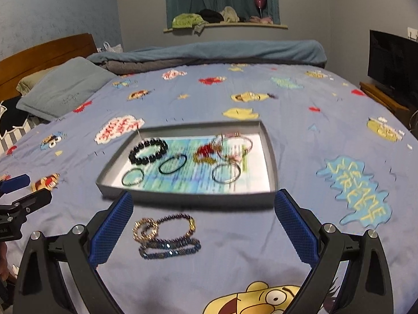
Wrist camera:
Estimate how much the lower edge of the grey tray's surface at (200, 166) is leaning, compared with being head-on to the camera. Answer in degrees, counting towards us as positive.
47
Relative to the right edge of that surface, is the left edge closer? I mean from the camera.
no
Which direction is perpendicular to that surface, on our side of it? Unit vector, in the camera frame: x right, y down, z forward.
(-0.12, -0.76, -0.64)
